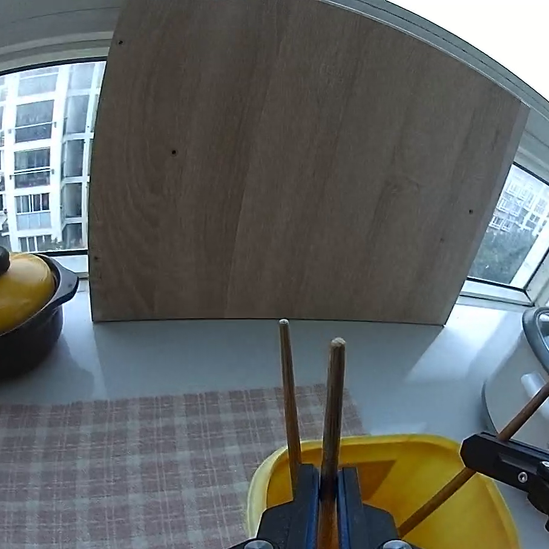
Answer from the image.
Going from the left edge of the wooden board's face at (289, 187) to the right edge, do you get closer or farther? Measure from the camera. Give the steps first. Normal (right, down, forward): [0.26, 0.42, -0.87]
Result: farther
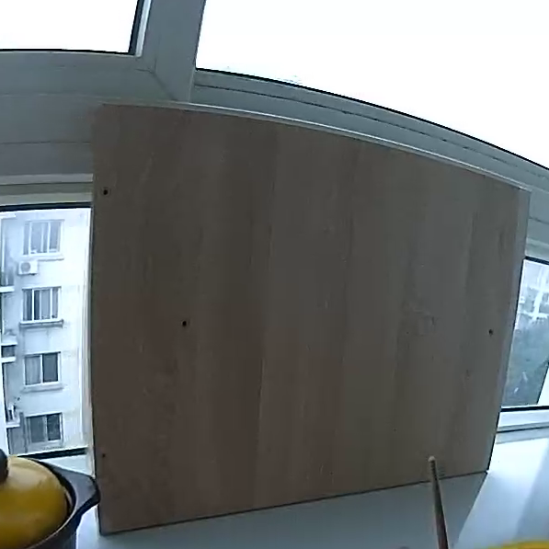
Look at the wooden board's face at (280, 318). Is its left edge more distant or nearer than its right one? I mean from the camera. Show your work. Normal (right, down, forward): [0.46, 0.06, -0.89]
Result: nearer
